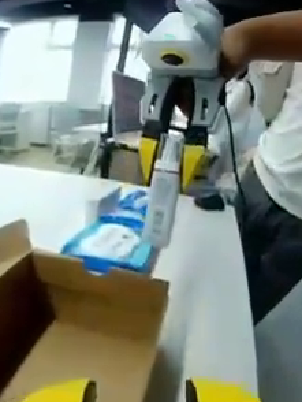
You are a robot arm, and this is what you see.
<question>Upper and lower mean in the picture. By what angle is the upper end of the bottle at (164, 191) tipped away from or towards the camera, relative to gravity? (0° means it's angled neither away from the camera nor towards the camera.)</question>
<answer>17° away from the camera</answer>
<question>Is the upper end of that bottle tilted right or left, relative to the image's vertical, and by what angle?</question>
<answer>9° right</answer>
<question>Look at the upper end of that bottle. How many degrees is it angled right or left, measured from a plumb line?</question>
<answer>2° left</answer>
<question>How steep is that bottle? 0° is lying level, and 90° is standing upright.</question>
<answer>73°</answer>
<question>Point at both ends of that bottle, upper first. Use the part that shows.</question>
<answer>(172, 134) and (155, 247)</answer>
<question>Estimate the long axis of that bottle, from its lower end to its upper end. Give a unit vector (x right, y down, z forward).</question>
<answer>[0.15, -0.99, -0.01]</answer>
